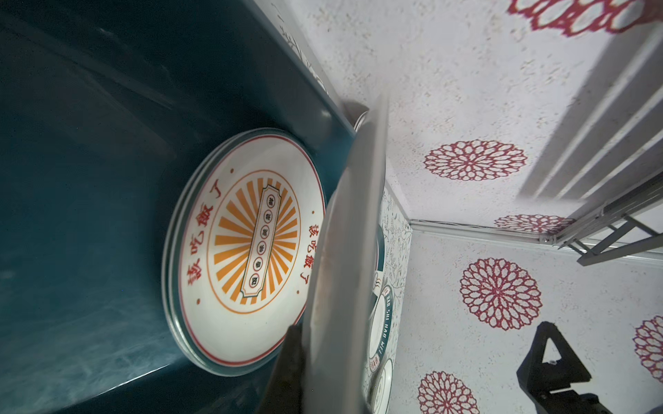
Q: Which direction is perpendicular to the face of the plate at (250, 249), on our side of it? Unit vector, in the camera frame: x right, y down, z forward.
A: [0.89, 0.10, -0.44]
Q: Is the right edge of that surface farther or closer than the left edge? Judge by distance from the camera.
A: farther
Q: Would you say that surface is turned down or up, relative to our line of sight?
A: down
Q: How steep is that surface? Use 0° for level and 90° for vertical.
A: 2°
